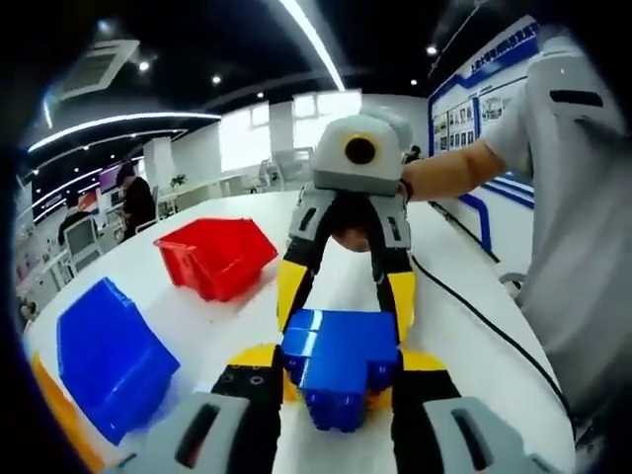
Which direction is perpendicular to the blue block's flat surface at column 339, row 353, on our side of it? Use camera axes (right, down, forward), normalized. [-0.10, -0.92, -0.38]
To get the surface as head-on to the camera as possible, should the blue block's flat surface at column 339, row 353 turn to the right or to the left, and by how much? Turn it 3 deg right.
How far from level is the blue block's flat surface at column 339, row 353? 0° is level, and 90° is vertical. 2 deg.
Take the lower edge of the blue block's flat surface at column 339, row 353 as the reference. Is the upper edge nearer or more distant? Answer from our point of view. More distant.
